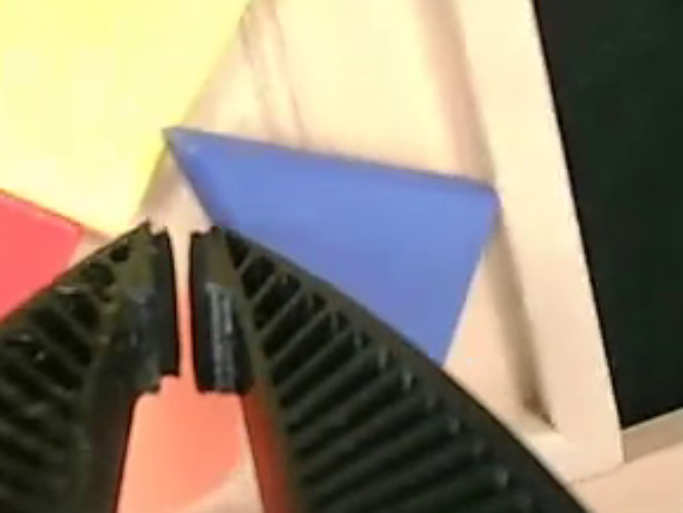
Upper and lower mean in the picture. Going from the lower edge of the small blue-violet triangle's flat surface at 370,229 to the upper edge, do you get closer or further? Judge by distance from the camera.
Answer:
closer
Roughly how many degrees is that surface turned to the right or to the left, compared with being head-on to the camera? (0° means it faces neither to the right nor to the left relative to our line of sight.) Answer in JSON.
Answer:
{"direction": "right", "degrees": 14}
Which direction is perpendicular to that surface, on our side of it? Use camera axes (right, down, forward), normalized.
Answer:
(0.19, 0.45, -0.87)
